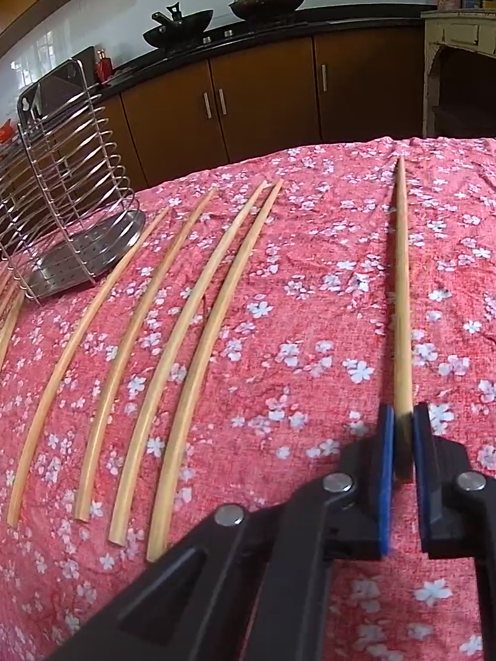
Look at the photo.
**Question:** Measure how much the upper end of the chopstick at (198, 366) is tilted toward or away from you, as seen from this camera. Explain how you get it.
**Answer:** Ends: upper (282, 180); lower (156, 563)
Axis, lower to upper (right, down, forward): [0.26, -0.78, 0.57]
Result: Away from me by 38 deg.

